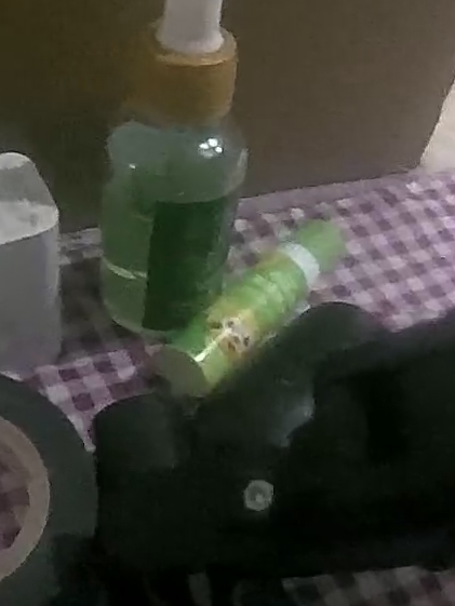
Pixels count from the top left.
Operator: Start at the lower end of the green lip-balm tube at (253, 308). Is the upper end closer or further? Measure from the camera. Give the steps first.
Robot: Ends: upper (335, 224); lower (171, 393)
Axis, lower to upper (right, down, forward): x=0.57, y=-0.57, z=0.59
Result: further
